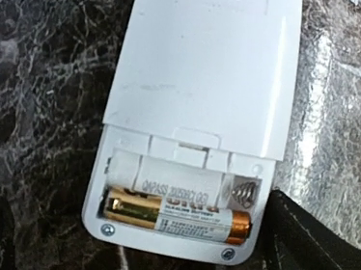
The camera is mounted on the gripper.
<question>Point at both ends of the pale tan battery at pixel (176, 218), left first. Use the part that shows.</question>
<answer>(103, 200) and (250, 230)</answer>
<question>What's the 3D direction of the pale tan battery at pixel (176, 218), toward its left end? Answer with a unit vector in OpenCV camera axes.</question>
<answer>(-0.97, -0.23, -0.09)</answer>
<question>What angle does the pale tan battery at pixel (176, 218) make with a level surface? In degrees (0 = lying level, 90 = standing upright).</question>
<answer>0°.</answer>
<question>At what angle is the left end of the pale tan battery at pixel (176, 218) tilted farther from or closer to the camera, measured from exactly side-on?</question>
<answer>Closer by 8°.</answer>
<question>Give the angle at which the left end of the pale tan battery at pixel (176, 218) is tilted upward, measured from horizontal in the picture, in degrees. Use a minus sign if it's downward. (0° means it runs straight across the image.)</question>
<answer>12</answer>
